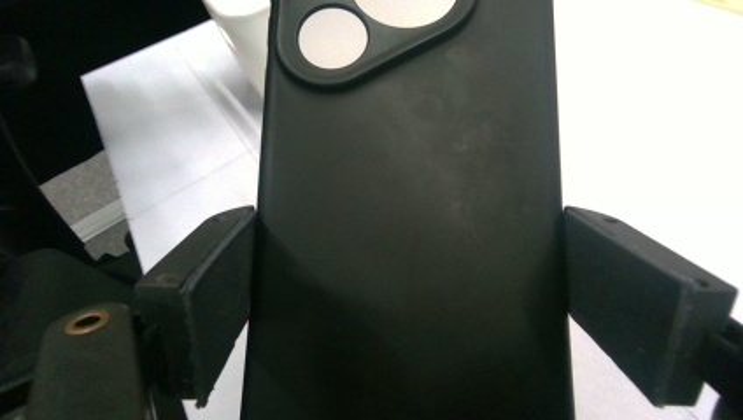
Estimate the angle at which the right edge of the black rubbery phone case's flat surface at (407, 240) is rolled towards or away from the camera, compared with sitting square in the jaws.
Towards the camera by 3°.

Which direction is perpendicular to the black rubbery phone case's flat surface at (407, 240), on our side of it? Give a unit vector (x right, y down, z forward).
x=-0.05, y=-0.11, z=-0.99

